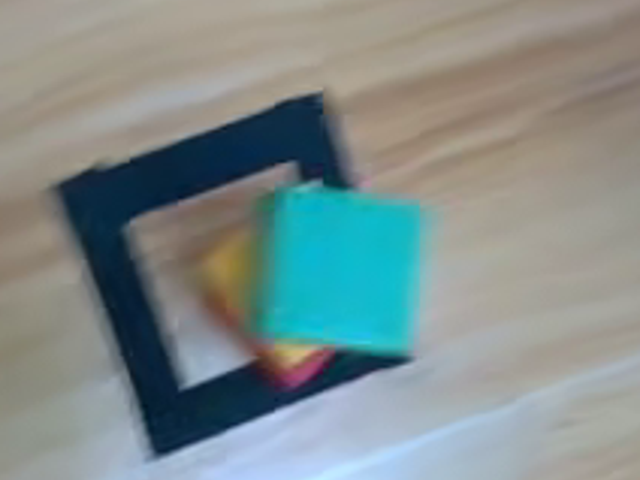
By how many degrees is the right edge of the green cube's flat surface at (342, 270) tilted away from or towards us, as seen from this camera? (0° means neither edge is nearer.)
22 degrees away from us
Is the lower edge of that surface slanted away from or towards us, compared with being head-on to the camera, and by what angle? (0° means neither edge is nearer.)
1 degree towards us
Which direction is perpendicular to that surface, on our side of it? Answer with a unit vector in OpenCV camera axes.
x=0.35, y=-0.05, z=-0.93
